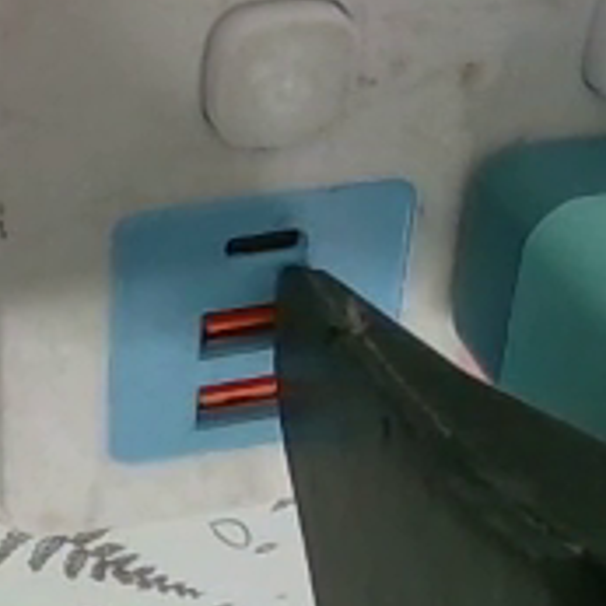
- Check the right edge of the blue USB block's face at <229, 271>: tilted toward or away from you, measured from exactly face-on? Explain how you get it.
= Normal (right, down, forward): (0.36, 0.57, -0.74)
Result: Away
